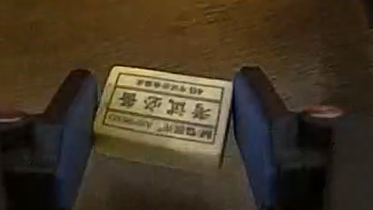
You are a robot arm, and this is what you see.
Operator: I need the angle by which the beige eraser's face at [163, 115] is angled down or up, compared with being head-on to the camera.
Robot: 35 deg up
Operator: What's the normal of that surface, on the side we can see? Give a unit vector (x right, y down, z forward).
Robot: x=-0.06, y=-0.58, z=-0.81
